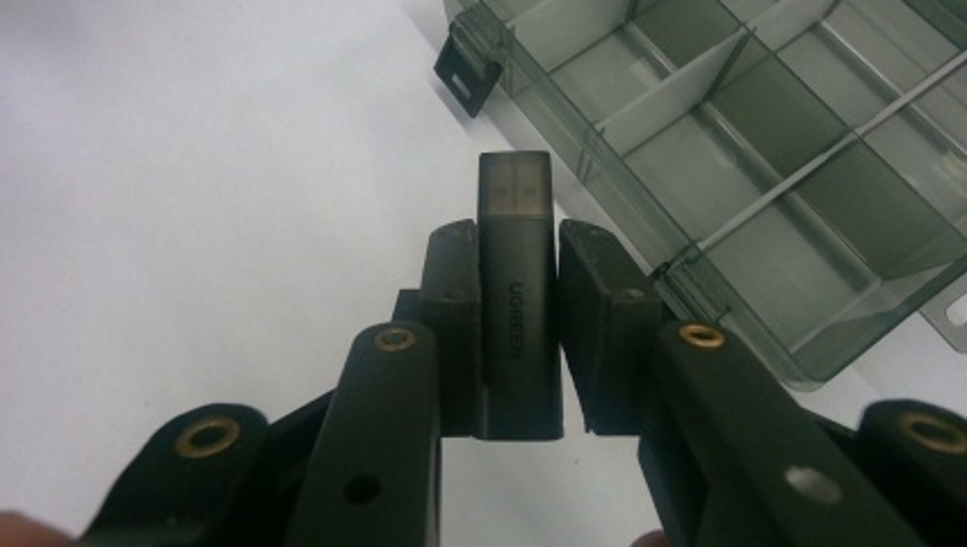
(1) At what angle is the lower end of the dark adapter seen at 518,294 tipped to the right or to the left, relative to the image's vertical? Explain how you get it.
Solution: Ends: lower 517,439; upper 519,152
Result: 0°
